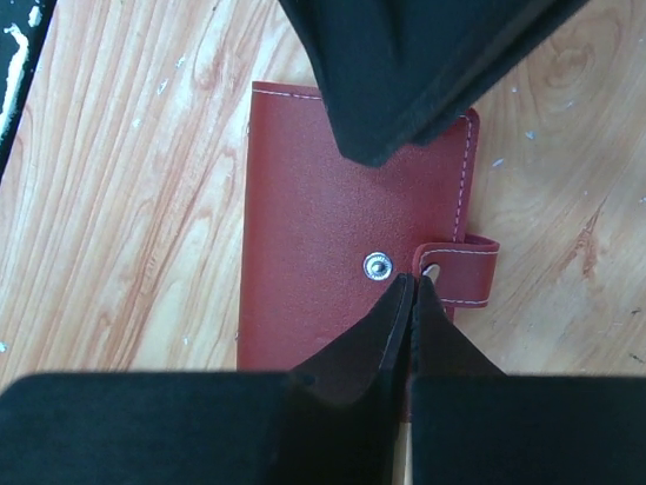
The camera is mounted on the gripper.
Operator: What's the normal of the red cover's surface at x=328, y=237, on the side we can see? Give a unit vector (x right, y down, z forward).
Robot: (-0.36, 0.22, -0.91)
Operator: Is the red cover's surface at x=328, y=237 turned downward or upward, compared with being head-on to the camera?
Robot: down
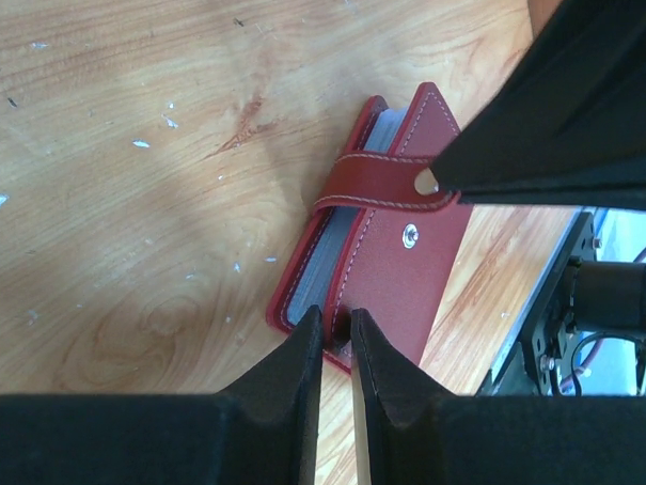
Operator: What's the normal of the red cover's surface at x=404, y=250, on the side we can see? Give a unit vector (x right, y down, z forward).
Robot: (0.74, 0.10, -0.66)
